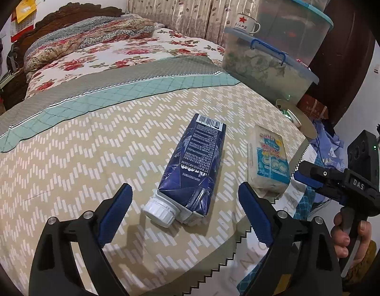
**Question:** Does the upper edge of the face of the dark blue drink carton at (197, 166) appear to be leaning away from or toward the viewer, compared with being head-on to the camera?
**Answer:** Away

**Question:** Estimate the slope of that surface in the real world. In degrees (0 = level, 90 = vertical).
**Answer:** 1 degree

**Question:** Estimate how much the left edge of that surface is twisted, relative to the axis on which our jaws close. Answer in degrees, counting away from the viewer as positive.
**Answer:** -11

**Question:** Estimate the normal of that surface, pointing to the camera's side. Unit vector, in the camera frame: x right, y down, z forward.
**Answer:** x=0.23, y=-0.62, z=-0.75

